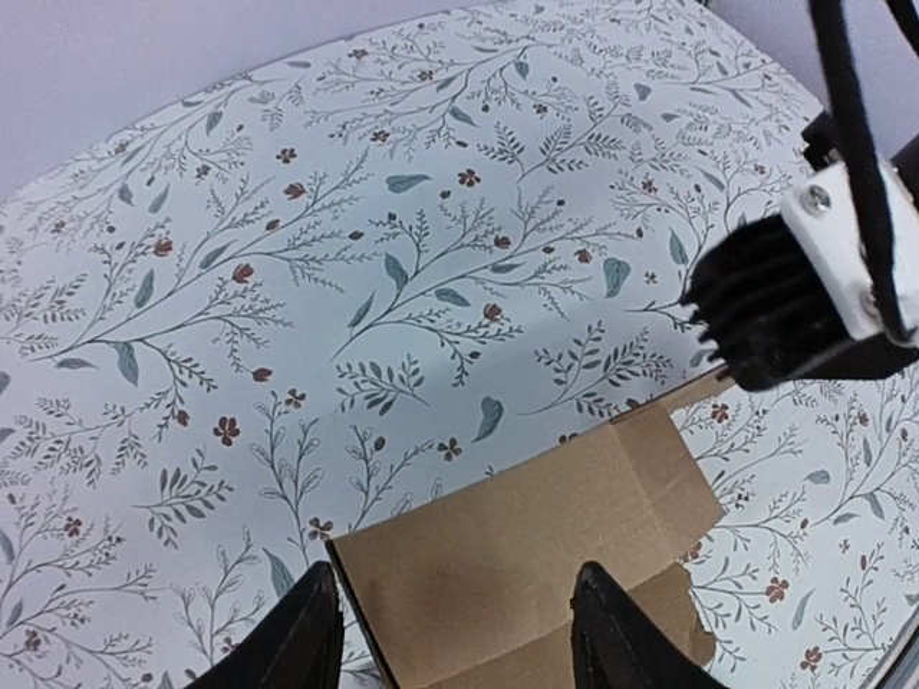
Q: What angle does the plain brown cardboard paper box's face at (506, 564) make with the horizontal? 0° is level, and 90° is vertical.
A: 2 deg
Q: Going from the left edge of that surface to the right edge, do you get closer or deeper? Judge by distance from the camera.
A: Deeper
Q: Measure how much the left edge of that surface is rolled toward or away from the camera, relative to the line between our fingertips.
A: 5 deg toward the camera
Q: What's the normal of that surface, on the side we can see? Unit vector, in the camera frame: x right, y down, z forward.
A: (0.10, -0.38, -0.92)
